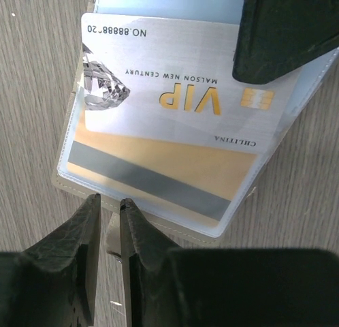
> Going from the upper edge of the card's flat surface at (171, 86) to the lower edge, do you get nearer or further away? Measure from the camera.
Further away
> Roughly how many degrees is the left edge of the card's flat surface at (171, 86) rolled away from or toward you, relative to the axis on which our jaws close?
Away by 15 deg
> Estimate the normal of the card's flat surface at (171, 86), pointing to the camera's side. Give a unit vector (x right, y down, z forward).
(-0.10, 0.52, -0.85)
